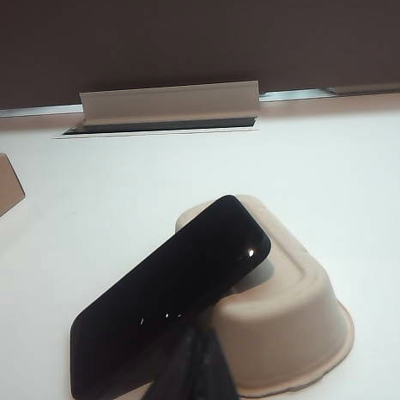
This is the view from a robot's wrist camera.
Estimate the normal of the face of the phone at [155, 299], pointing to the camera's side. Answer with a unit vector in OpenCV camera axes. [-0.55, -0.67, -0.50]
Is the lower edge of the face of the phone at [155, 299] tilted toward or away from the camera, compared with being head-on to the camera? toward the camera
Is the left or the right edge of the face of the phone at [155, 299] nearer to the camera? the right edge
